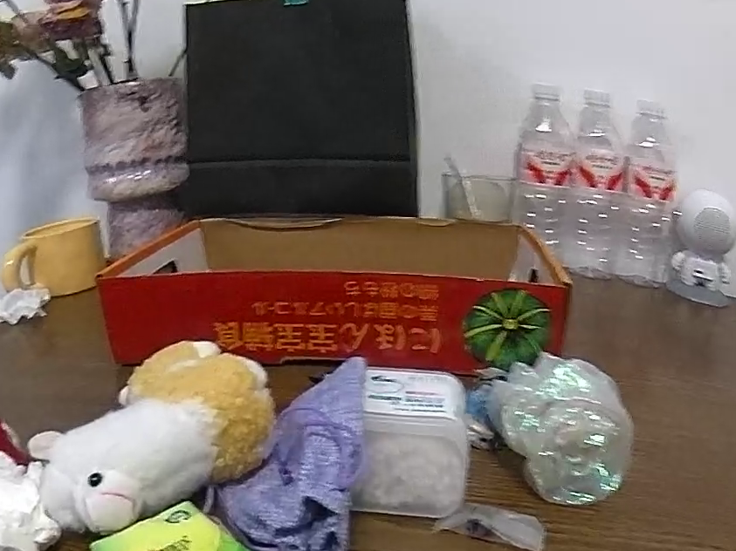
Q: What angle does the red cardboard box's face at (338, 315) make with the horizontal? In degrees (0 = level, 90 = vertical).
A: 86°
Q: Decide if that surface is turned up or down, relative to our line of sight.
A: Down
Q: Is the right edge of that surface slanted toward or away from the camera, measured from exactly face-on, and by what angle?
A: Toward the camera by 8°
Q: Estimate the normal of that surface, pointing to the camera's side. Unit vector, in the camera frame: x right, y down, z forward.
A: [-0.09, 0.30, -0.95]
